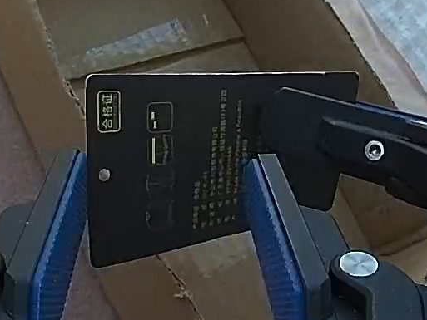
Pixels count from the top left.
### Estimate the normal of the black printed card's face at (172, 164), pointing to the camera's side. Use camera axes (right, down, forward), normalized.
(0.51, 0.26, -0.82)

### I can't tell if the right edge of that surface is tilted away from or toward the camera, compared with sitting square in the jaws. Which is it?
Away

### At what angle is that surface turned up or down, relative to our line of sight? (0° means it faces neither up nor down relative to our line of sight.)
Down by 18 degrees

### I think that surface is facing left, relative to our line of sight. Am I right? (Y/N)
N

